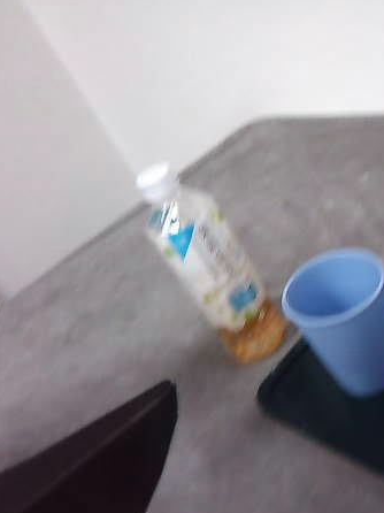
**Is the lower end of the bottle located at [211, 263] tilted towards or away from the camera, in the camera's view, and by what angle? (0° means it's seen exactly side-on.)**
24° away from the camera

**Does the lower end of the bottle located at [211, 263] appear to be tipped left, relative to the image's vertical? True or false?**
False

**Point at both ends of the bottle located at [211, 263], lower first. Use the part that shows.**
[267, 355] and [151, 166]

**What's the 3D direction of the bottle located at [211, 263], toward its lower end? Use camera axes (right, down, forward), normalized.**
[0.48, 0.80, 0.37]

